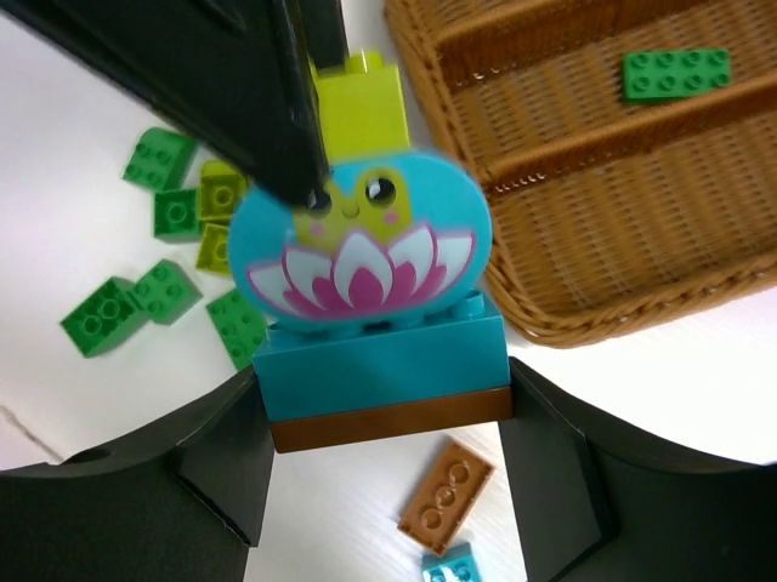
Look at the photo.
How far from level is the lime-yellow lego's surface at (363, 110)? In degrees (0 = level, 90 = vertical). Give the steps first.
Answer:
Normal (right, down, forward): (0.01, 0.22, -0.98)
Up: (-0.11, -0.12, -0.99)
Result: 20°
